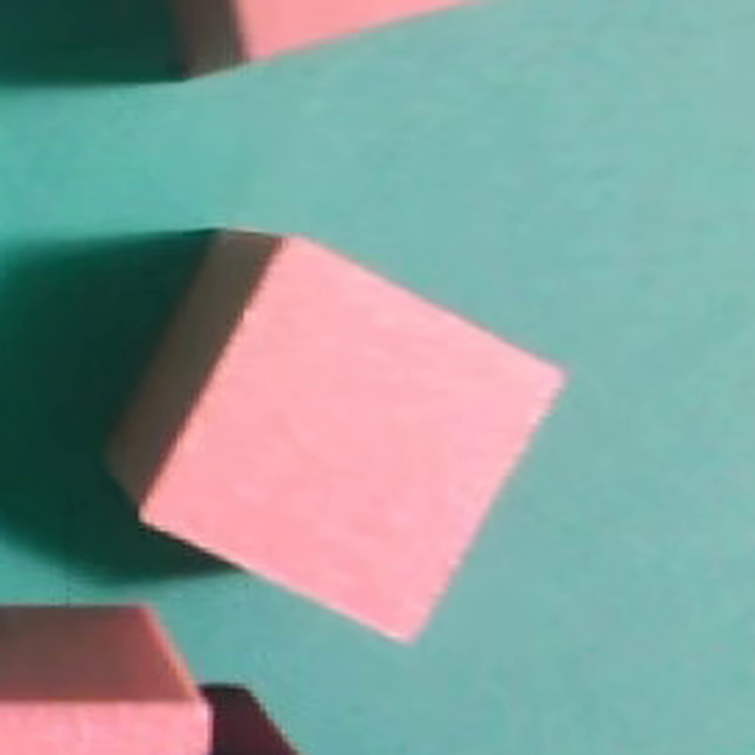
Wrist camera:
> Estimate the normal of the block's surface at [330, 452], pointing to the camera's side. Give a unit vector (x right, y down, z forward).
x=0.30, y=0.18, z=-0.94
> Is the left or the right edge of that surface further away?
right
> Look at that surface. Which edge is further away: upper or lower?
lower
